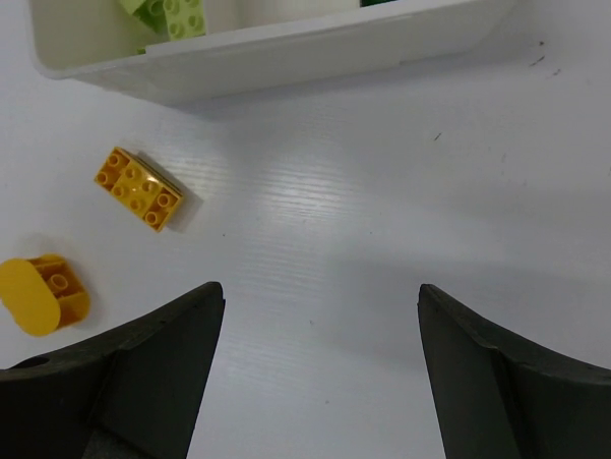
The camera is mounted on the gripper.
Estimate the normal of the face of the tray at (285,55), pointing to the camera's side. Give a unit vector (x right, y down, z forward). x=0.14, y=0.98, z=0.10
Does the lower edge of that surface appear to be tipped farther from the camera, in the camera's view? yes
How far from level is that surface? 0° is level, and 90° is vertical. 85°
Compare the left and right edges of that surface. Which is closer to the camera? the left edge
